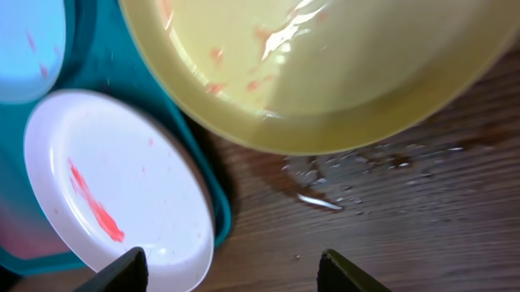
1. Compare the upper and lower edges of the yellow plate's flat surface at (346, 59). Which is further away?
Lower
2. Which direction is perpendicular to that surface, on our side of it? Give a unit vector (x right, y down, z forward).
[-0.24, 0.41, -0.88]
